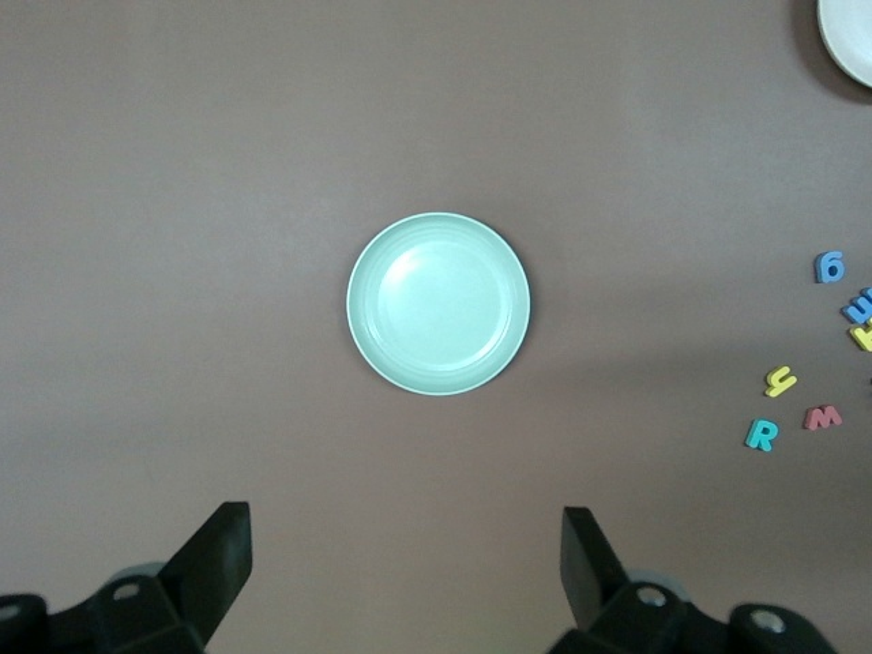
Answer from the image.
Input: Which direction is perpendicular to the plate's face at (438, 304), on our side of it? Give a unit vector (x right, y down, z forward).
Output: (-0.06, 0.13, -0.99)
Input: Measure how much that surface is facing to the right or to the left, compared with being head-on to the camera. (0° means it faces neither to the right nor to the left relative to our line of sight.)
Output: left by 3°
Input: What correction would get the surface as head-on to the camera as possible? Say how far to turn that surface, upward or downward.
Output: turn it up by 5°
